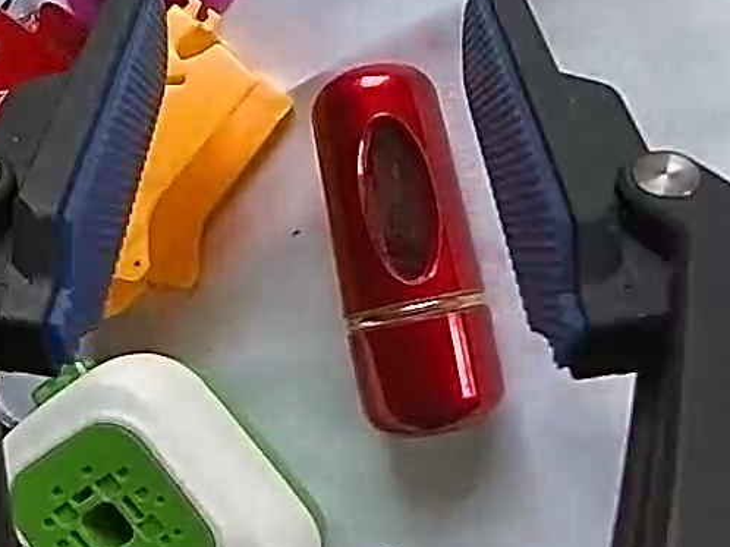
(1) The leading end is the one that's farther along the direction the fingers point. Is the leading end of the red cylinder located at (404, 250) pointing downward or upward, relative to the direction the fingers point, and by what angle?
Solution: Up by 36 deg
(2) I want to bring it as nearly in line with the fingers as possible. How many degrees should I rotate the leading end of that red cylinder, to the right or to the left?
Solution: Turn it right by 10 deg
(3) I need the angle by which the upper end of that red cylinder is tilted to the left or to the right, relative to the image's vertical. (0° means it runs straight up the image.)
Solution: Left by 10 deg
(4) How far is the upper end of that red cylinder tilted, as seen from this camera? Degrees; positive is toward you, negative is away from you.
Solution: -7
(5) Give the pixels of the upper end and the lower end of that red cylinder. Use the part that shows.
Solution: (371, 64) and (436, 432)
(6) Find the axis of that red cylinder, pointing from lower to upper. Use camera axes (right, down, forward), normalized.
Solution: (-0.16, -0.98, 0.10)
